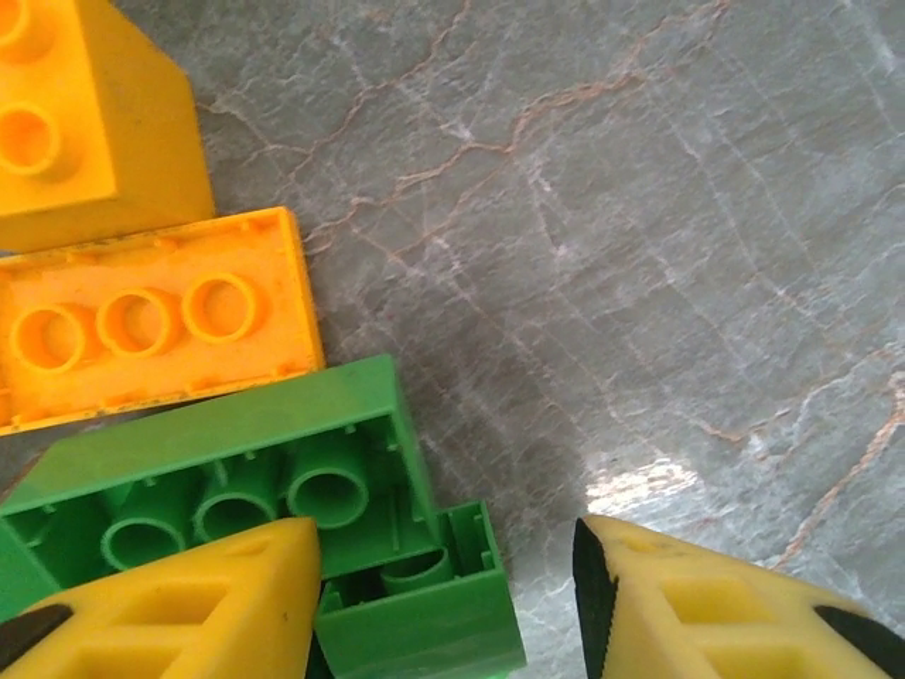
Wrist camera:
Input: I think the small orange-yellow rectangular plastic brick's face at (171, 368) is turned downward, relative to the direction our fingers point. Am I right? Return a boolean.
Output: False
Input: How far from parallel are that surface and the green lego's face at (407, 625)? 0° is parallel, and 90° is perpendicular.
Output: 8 degrees
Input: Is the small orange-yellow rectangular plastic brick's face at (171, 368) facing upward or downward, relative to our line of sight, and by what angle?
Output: Down by 3 degrees
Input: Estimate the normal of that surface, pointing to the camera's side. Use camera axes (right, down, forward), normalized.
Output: [0.04, 0.00, -1.00]
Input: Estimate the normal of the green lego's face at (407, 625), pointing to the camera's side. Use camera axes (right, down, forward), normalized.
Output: [0.08, 0.14, -0.99]
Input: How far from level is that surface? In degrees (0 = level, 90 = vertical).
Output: 4 degrees
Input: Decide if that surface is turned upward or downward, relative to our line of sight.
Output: Down
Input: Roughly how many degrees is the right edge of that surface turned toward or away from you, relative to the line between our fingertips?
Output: Away by 5 degrees
